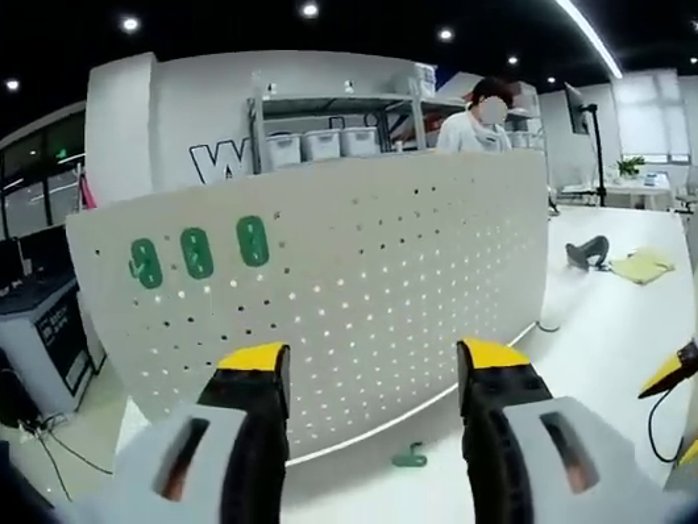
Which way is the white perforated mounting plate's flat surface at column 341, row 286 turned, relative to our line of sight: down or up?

Down.

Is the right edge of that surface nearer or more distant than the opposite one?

More distant.

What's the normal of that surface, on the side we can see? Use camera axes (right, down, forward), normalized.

x=0.41, y=0.23, z=-0.88

